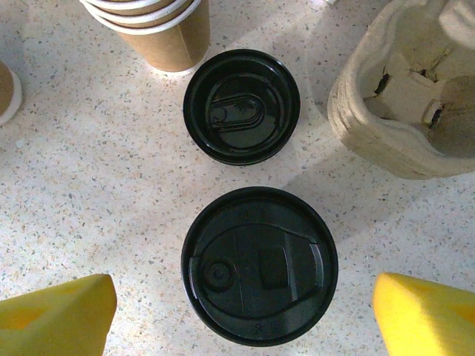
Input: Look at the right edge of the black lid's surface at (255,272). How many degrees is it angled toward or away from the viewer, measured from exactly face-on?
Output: toward by 1 degree
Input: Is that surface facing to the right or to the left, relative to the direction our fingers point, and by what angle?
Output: left by 4 degrees
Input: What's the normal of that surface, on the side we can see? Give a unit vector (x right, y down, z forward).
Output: x=-0.08, y=-0.11, z=-0.99
